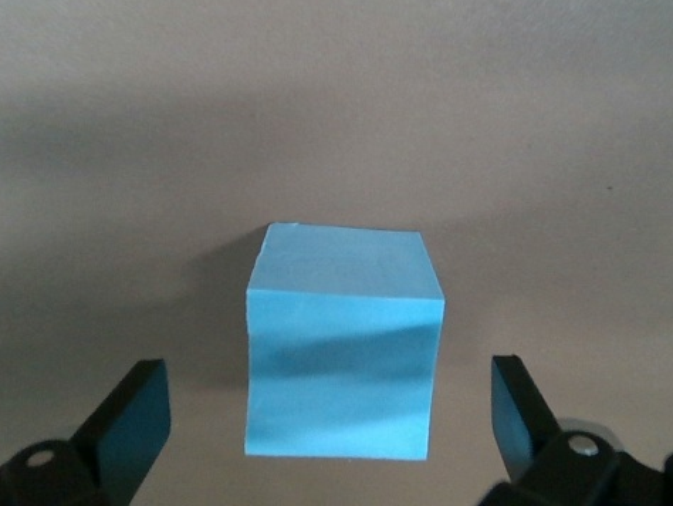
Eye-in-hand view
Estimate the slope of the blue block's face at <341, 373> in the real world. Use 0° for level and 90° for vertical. 2°
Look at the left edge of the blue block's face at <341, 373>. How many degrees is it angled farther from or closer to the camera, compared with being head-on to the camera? 1° closer to the camera
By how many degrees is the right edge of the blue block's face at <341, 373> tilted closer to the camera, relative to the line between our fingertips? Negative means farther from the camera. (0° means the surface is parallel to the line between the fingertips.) -3
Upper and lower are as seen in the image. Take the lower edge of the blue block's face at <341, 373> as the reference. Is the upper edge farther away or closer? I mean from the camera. Closer
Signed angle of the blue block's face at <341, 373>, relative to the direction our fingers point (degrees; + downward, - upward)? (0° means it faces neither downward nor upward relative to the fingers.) 6
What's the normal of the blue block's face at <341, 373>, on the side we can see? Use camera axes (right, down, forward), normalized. x=0.01, y=0.37, z=-0.93
